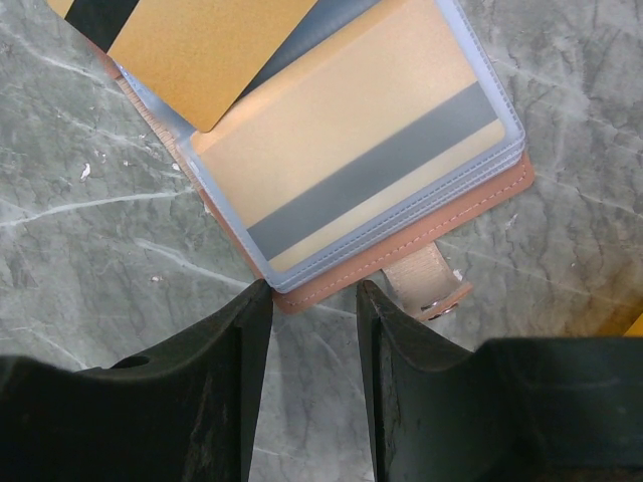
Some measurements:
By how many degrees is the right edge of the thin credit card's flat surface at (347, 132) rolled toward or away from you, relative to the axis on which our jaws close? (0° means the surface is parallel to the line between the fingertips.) Toward by 2°
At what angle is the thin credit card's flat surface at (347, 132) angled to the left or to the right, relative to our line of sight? 0°
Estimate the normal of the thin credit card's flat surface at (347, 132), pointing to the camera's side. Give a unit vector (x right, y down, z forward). [-0.06, 0.25, -0.97]
